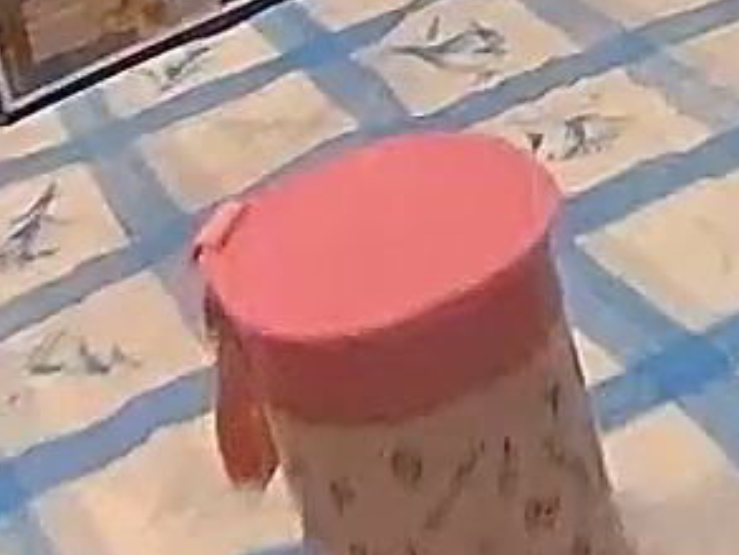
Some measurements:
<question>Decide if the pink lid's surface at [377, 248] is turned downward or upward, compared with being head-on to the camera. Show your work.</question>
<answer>Normal (right, down, forward): (-0.23, -0.82, -0.53)
Result: Upward.</answer>
